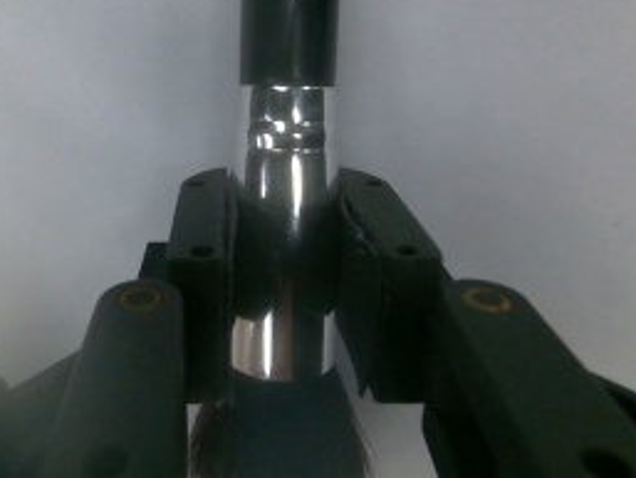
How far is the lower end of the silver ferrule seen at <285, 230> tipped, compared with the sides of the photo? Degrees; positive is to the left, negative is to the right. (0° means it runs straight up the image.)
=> -1
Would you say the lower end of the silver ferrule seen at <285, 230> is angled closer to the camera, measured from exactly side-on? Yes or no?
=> No
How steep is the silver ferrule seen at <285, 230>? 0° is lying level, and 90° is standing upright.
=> 2°
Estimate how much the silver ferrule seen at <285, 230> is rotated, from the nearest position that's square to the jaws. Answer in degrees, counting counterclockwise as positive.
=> 3
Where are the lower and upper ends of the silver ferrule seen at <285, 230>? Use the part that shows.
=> <288, 380> and <282, 87>
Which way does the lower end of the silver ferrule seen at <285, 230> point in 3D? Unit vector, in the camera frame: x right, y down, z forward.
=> [0.00, 0.96, 0.28]
